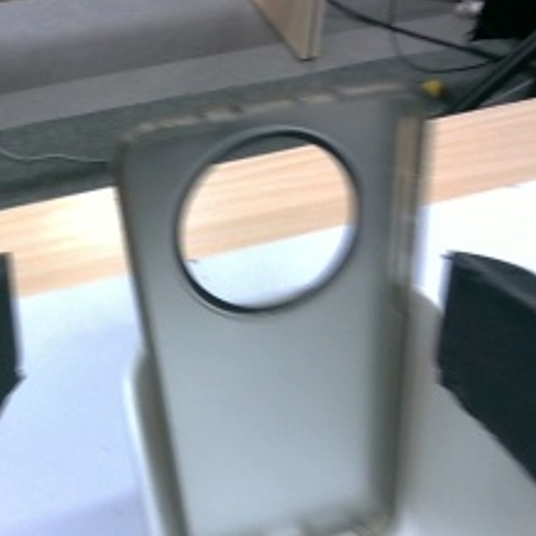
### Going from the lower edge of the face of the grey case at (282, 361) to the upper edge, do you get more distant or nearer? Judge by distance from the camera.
Nearer.

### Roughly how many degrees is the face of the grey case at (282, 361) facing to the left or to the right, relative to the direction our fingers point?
To the right by 12°.

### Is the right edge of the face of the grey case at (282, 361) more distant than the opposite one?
Yes.

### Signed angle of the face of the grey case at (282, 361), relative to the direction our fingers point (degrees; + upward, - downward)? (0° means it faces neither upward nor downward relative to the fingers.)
2

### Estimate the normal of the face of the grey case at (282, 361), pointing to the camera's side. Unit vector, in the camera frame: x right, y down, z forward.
[0.35, 0.33, -0.88]

